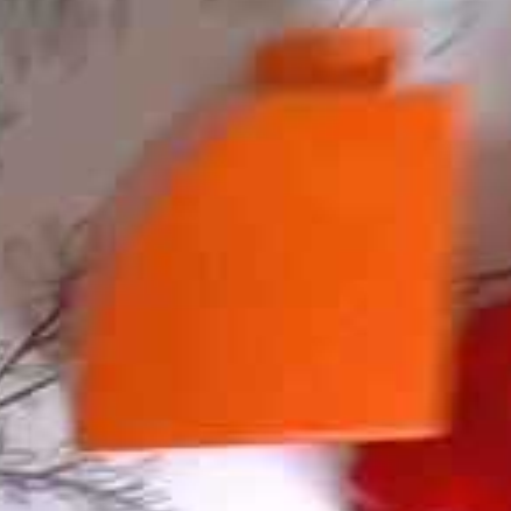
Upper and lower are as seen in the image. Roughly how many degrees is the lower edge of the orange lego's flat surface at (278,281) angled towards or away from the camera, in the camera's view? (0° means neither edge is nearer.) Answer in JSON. {"direction": "away", "degrees": 7}
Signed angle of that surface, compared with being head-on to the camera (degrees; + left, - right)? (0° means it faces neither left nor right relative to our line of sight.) -10
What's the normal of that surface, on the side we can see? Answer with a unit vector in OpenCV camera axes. x=0.16, y=0.10, z=-0.98
